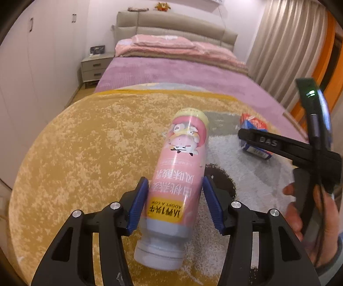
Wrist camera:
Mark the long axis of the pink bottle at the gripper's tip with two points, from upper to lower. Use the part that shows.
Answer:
column 191, row 108 and column 158, row 269
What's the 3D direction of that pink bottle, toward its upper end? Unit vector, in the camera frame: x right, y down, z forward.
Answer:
(0.21, -0.80, 0.57)
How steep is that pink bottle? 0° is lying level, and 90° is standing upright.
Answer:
5°
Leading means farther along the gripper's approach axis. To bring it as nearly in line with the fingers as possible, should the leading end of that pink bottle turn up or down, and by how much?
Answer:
turn it down by 40°
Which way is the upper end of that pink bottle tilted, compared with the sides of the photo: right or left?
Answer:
right
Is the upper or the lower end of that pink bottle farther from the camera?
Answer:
the upper end
